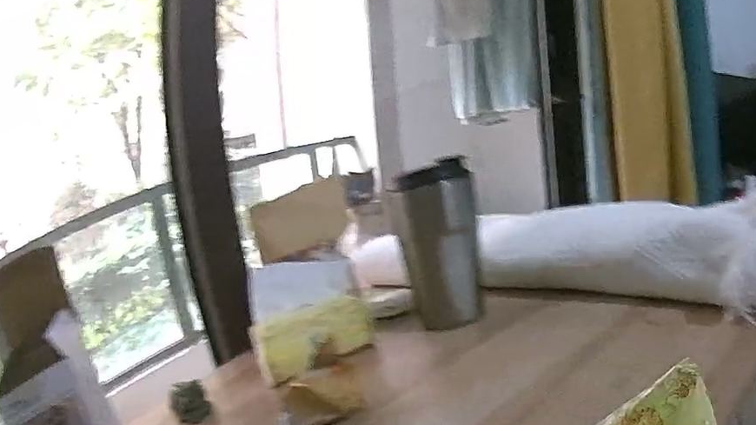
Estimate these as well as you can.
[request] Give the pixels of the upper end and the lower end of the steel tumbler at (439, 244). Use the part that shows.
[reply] (431, 158) and (449, 329)
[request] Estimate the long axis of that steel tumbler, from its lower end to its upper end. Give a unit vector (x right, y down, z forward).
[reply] x=-0.15, y=-0.98, z=-0.10
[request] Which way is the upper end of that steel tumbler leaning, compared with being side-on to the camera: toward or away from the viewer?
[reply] toward
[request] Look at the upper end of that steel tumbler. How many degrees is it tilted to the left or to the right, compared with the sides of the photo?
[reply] left by 6°
